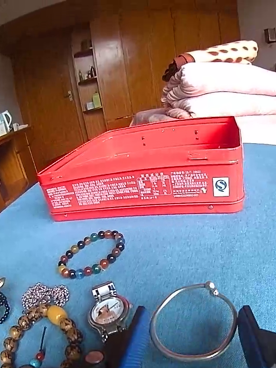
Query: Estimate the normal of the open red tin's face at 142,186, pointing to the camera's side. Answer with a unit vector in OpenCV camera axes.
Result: [-0.32, 0.40, -0.86]
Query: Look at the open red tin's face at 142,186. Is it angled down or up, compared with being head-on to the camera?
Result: down
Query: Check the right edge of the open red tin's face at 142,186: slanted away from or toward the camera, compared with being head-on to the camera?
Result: toward the camera
